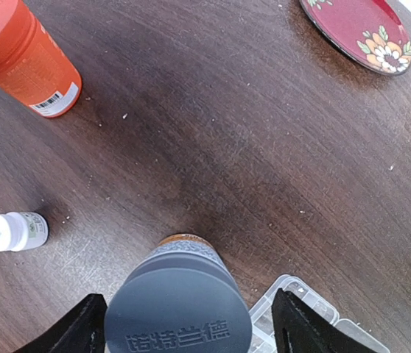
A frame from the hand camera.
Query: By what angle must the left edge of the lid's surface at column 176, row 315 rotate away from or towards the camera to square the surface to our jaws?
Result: Turn it 1° away from the camera.
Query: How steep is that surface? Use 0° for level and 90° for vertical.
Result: 1°.
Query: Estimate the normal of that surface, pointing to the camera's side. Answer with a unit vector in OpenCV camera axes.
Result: (0.08, -0.13, -0.99)
